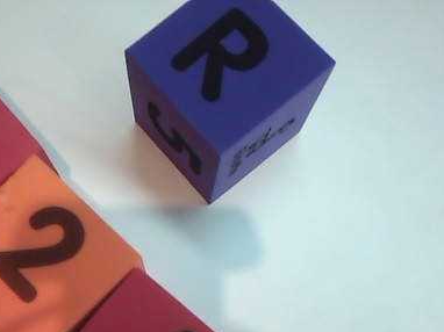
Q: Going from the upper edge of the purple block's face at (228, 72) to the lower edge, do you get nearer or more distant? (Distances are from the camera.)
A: nearer
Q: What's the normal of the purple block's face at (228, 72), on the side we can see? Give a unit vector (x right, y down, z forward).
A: x=0.08, y=-0.37, z=-0.93
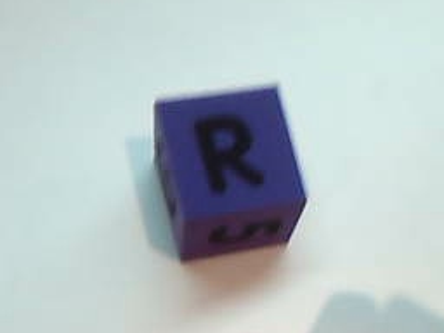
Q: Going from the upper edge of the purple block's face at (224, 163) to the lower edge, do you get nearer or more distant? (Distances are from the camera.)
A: nearer
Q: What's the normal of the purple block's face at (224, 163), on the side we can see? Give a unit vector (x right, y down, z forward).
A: x=0.09, y=-0.40, z=-0.91
